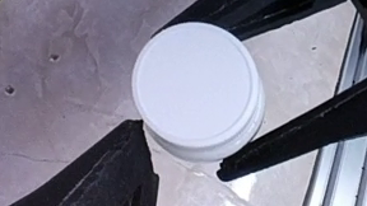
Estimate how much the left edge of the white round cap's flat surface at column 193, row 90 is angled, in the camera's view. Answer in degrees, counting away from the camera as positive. 5
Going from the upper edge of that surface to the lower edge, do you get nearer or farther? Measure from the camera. Nearer.
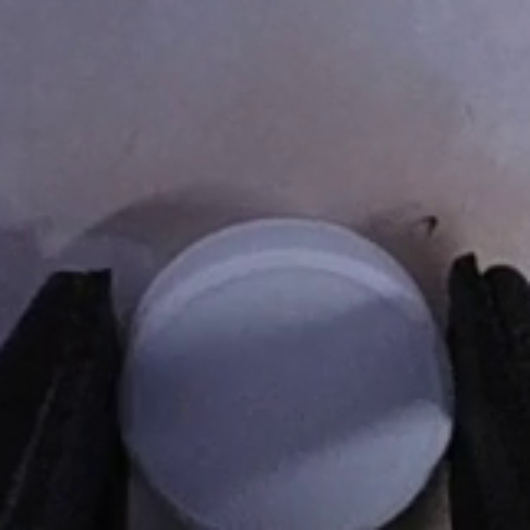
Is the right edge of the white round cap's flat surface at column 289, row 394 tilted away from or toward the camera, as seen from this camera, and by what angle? 0°.
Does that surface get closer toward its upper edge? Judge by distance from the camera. Yes.
